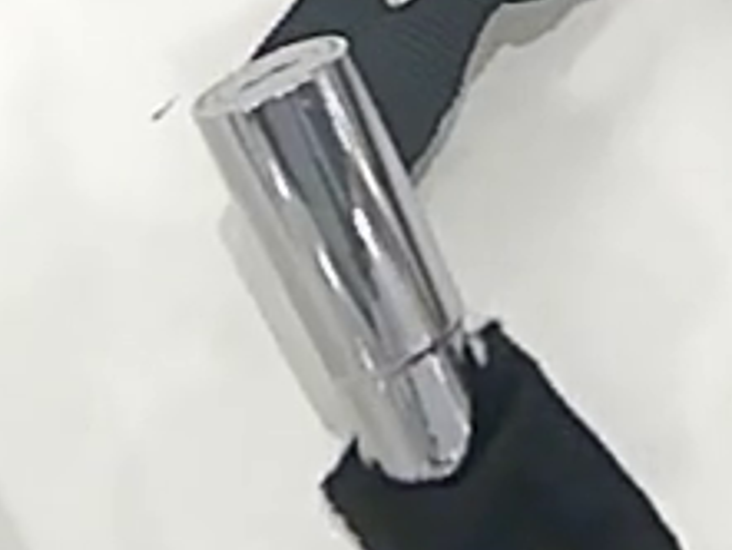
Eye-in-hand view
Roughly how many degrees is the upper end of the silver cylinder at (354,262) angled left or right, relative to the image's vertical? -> Left by 24°.
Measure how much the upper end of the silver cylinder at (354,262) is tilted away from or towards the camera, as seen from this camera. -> Towards the camera by 17°.
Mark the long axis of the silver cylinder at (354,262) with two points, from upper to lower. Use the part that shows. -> (264,54) and (448,475)
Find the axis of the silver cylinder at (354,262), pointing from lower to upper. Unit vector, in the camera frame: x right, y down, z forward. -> [-0.39, -0.87, -0.30]
